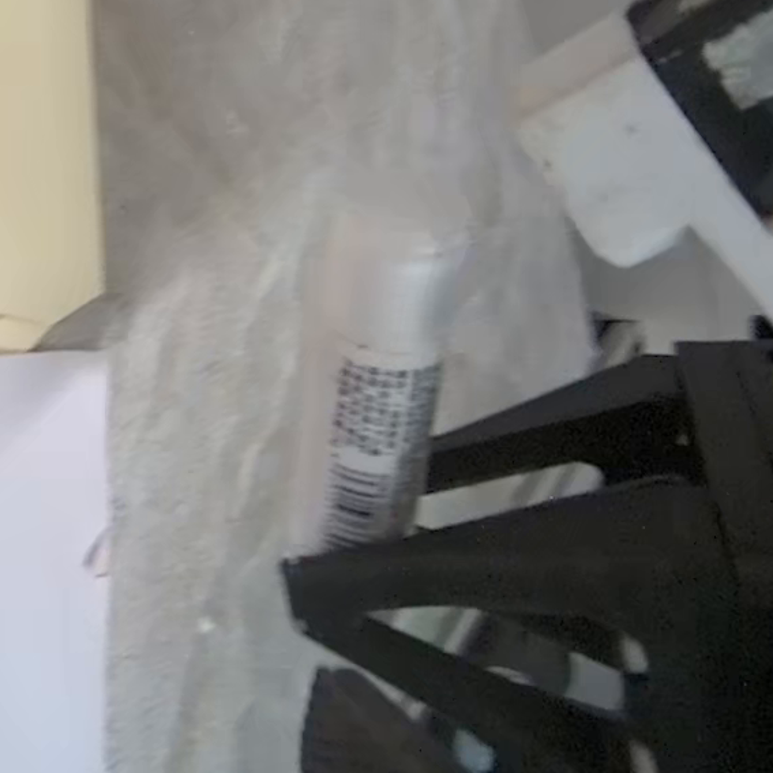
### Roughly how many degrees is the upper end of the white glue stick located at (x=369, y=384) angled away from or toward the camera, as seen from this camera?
31 deg toward.

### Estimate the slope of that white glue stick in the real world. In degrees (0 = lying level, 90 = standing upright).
19 deg.

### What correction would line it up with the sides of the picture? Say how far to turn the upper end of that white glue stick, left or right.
Turn it 8 deg left.

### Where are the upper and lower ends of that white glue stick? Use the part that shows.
(x=392, y=207) and (x=343, y=570)

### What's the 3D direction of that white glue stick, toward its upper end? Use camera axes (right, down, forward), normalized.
x=0.16, y=-0.85, z=-0.50

